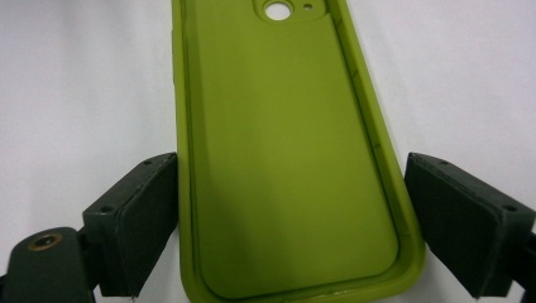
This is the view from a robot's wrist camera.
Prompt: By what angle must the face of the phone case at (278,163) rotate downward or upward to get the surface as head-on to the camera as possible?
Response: turn it 17 degrees downward

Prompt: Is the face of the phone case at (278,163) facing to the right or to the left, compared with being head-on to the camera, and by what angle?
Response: 5 degrees to the right

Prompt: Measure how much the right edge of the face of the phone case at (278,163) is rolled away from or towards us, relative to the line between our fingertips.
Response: 2 degrees away from us

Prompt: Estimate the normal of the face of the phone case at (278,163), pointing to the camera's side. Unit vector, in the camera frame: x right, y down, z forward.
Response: x=0.05, y=-0.33, z=-0.94

